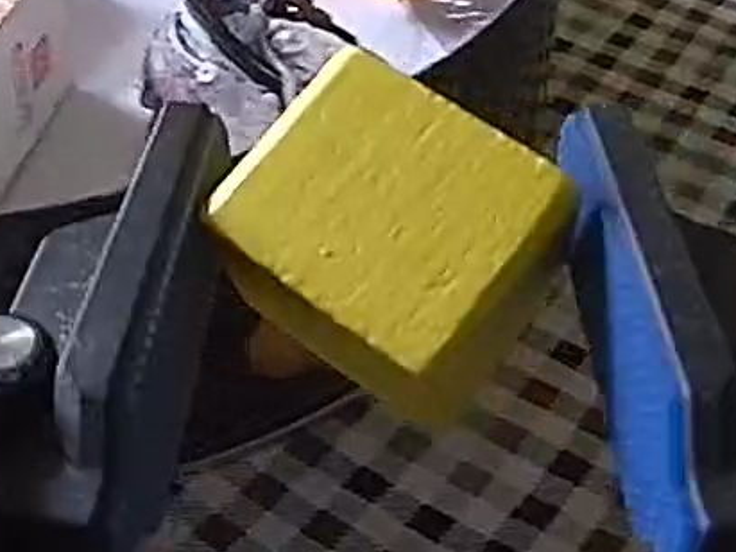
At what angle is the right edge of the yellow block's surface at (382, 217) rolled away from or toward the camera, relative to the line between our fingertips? Toward by 3°.
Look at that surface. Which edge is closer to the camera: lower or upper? Lower.
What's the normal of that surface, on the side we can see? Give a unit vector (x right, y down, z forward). x=-0.06, y=-0.32, z=-0.95
